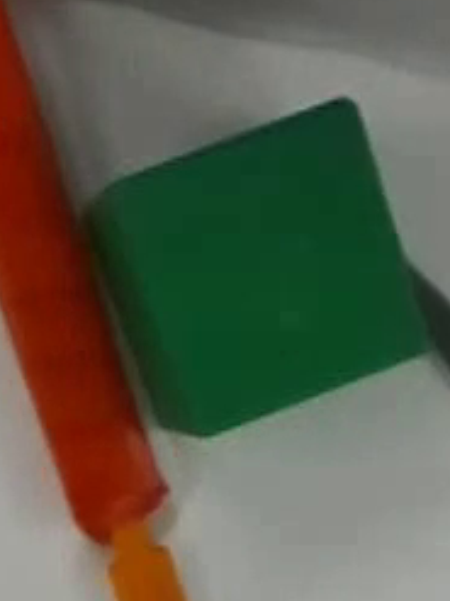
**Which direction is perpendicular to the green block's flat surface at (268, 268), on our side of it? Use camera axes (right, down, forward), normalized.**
x=0.15, y=-0.02, z=-0.99

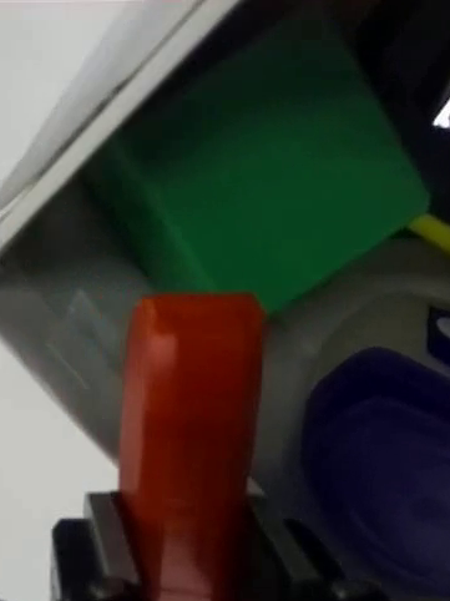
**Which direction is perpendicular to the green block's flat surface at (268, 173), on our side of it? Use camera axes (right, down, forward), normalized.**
x=0.29, y=0.12, z=-0.95

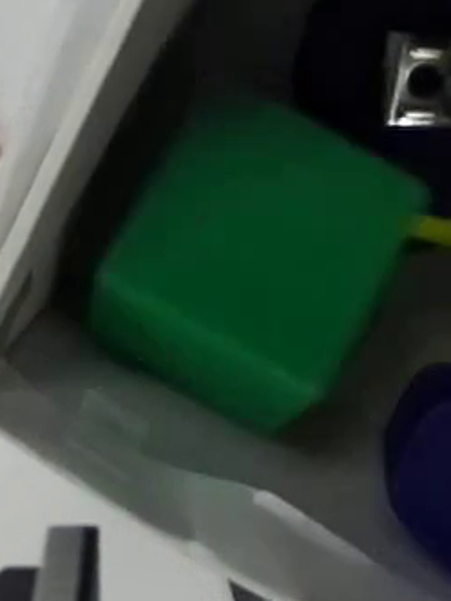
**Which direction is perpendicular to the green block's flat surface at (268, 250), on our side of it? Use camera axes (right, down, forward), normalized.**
x=0.14, y=-0.30, z=-0.94

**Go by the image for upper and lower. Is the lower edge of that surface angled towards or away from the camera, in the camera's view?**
towards the camera

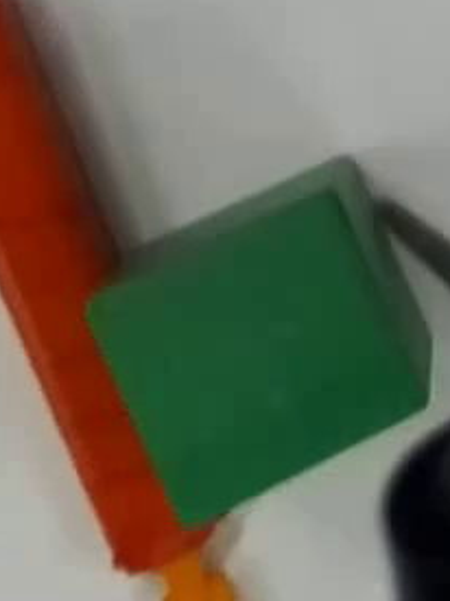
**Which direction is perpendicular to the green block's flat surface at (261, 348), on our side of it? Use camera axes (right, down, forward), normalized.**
x=-0.16, y=0.23, z=-0.96

